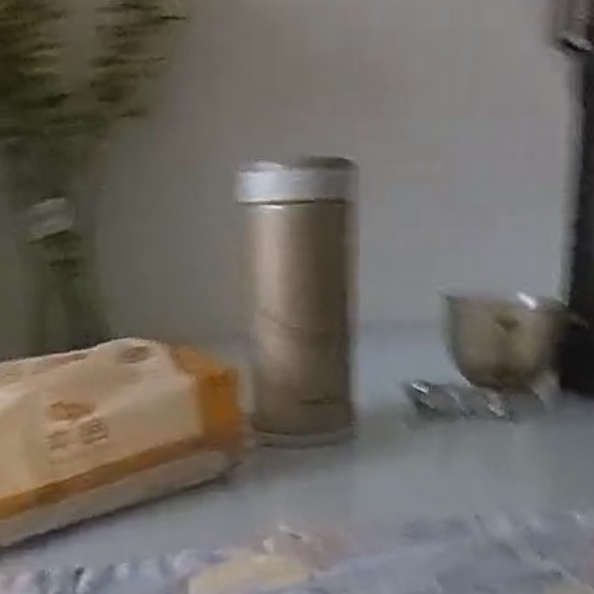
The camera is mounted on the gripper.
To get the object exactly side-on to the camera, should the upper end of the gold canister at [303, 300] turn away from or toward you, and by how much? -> turn it 4 degrees away from me
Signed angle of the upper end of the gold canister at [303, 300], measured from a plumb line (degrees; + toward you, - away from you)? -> -2
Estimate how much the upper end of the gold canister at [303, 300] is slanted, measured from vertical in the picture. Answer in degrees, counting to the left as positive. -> 1
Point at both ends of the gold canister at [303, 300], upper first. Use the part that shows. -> [303, 158] and [306, 444]
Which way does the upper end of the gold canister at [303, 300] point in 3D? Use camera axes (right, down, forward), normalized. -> x=-0.03, y=-1.00, z=-0.07
